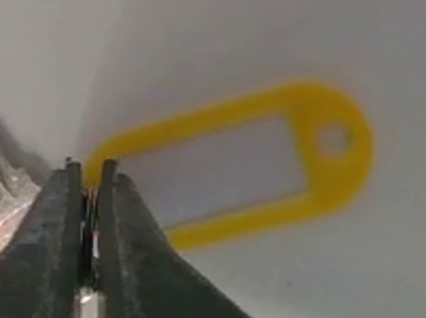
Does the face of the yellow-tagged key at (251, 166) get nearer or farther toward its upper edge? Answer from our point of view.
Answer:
nearer
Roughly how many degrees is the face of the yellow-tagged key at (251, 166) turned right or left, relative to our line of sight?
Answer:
left by 3 deg
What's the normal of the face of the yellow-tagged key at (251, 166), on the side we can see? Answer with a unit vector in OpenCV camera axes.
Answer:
(-0.10, 0.21, -0.97)
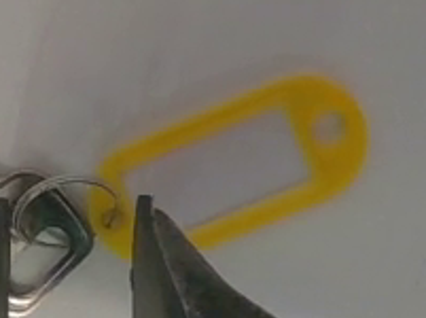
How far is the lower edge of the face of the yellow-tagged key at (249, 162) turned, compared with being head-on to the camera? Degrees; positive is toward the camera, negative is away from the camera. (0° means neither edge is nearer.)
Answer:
-11
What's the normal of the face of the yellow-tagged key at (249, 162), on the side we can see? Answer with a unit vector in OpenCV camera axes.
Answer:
(0.09, 0.19, -0.98)
